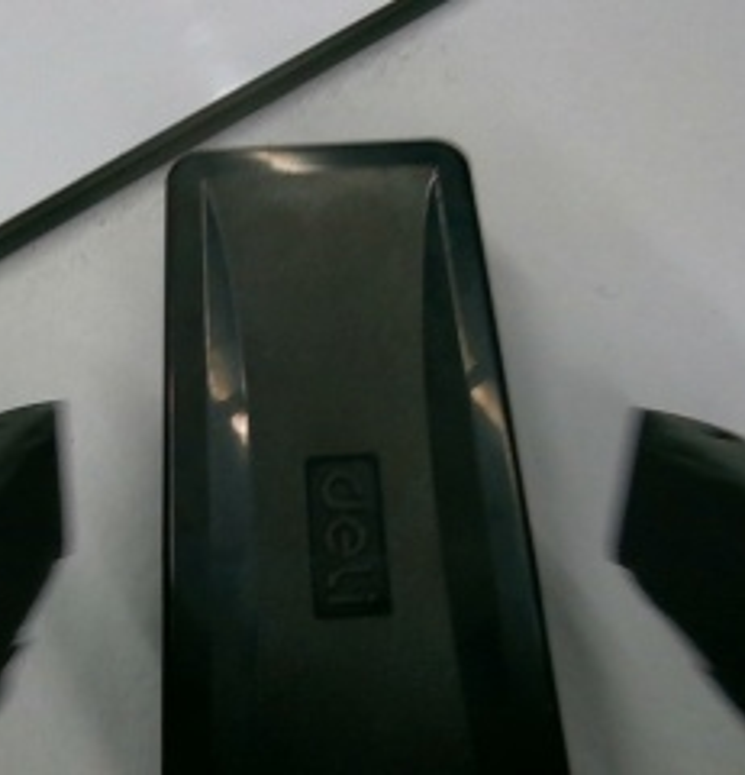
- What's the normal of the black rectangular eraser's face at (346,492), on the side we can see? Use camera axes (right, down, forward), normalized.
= [0.11, -0.34, -0.93]
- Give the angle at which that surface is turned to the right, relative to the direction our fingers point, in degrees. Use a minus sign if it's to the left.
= -2
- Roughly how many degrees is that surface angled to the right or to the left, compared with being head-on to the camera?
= Right by 5 deg
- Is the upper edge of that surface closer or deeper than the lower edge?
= Deeper
